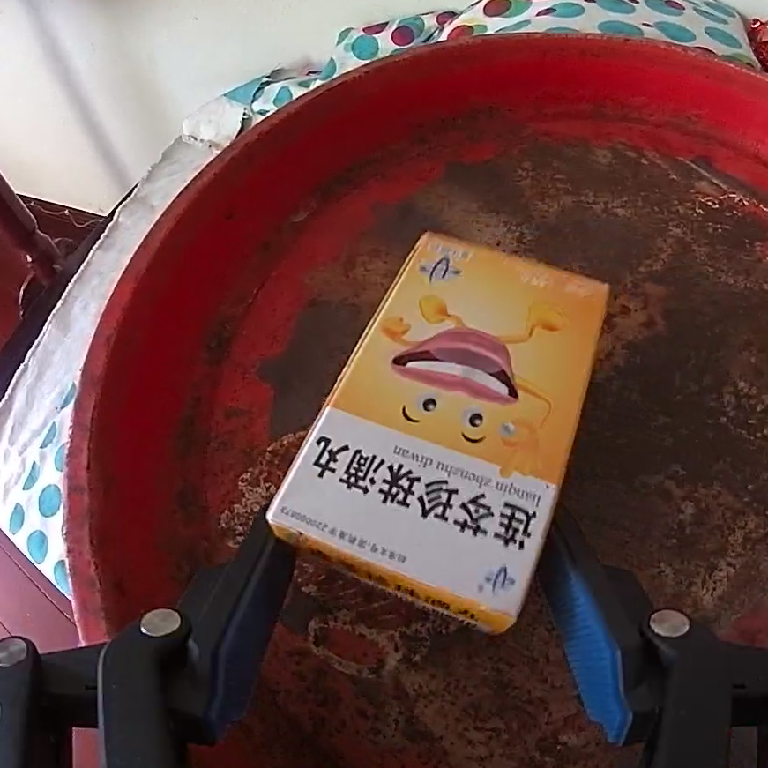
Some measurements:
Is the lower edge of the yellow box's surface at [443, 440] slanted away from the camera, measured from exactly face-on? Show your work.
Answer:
Normal (right, down, forward): (-0.05, -0.51, -0.86)
Result: Nope
